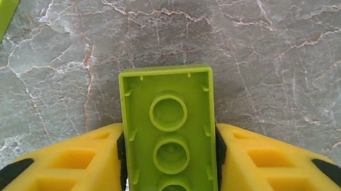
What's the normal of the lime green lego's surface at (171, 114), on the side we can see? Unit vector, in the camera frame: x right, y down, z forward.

x=0.00, y=0.24, z=-0.97

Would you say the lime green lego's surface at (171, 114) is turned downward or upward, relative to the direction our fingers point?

Upward

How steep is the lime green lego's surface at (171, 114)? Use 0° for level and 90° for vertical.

2 degrees

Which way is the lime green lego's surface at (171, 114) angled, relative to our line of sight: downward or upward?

Downward

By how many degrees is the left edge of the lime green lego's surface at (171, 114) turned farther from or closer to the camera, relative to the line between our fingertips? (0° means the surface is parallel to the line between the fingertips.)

0 degrees

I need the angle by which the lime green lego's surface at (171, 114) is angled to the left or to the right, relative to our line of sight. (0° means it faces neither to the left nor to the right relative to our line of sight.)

0 degrees

